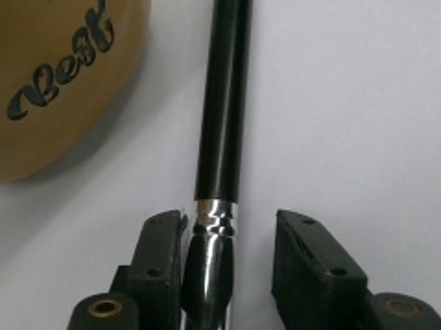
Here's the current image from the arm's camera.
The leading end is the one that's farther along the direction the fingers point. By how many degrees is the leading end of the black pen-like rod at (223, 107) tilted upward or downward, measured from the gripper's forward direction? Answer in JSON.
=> {"direction": "up", "degrees": 63}
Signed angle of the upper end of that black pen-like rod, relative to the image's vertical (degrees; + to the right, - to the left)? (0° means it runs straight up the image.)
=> 4
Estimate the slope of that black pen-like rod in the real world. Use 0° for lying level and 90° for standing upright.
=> 1 degree
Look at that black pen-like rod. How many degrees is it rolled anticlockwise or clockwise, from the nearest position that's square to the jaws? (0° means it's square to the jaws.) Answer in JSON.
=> {"direction": "clockwise", "degrees": 5}
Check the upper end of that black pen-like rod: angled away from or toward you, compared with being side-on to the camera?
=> Away
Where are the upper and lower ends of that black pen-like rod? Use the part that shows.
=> (231, 0) and (216, 201)
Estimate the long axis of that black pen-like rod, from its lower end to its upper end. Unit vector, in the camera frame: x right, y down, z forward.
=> [0.06, -0.95, 0.31]
